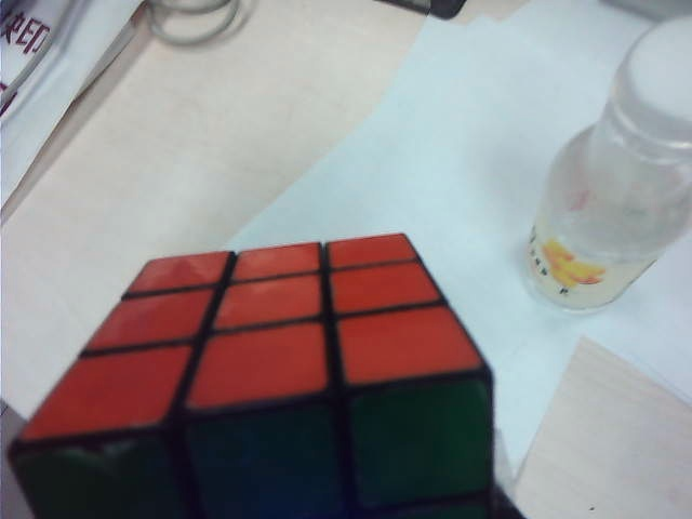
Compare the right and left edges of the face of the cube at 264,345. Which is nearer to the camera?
Right.
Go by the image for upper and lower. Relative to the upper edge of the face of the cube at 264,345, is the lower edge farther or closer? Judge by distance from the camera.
Closer.
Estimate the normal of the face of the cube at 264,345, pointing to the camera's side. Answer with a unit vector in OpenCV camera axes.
x=-0.09, y=-0.92, z=-0.39
